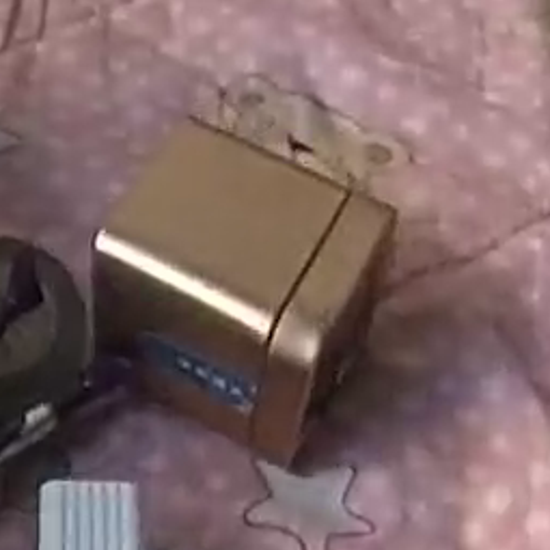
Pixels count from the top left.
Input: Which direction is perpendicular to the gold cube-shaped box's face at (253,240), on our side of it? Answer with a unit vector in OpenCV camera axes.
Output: [0.10, -0.61, -0.79]
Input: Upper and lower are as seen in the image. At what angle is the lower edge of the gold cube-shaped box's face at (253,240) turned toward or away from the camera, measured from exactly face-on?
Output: 39° toward the camera
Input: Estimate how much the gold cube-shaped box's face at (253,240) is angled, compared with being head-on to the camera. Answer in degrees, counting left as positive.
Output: -6
